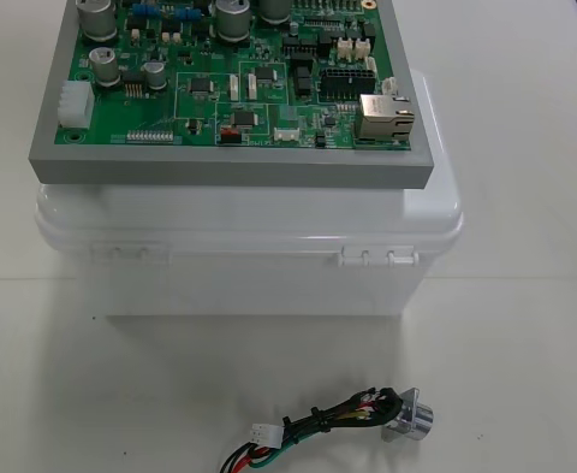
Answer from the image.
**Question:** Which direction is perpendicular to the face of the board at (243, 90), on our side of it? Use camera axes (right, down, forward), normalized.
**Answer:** (0.08, -0.65, -0.75)

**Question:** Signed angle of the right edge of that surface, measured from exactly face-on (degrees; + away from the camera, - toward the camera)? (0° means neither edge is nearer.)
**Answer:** 1

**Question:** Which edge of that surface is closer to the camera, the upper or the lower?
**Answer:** The lower edge

